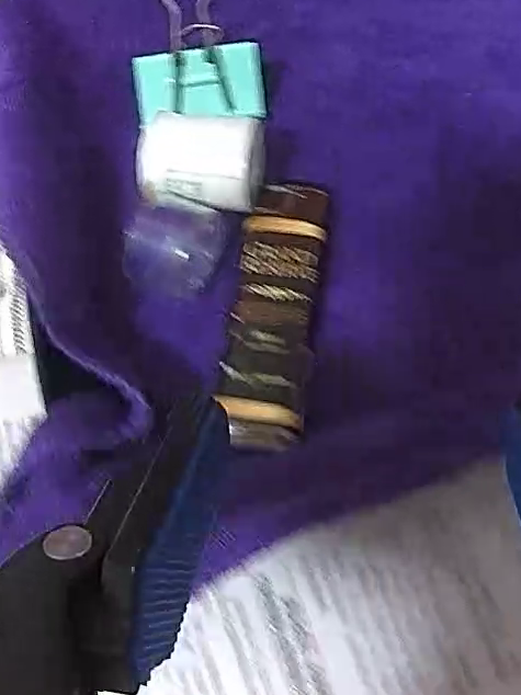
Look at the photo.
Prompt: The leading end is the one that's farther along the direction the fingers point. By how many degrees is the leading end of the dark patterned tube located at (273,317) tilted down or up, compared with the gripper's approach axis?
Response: 42 degrees up

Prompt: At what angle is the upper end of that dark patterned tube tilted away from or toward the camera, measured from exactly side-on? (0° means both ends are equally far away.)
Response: 26 degrees away

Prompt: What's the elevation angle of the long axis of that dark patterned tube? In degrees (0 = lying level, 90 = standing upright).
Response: 0 degrees

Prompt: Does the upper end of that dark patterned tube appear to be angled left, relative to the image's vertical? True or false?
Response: False

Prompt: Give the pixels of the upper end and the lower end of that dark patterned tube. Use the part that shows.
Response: (298,182) and (249,451)

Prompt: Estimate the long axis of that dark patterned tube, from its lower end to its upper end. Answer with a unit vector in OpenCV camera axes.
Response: (0.17, -0.91, 0.38)

